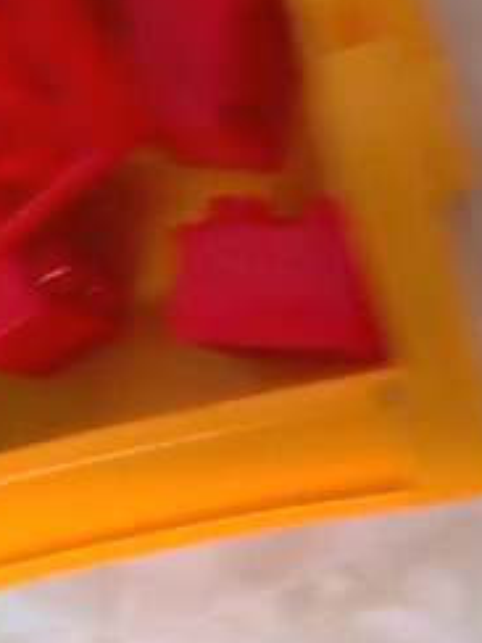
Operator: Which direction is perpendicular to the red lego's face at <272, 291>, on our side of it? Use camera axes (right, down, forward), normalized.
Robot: x=-0.34, y=-0.13, z=-0.93
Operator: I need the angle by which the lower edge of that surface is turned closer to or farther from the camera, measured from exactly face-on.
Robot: Closer by 10 degrees
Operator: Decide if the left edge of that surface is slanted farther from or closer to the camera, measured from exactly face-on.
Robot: Farther
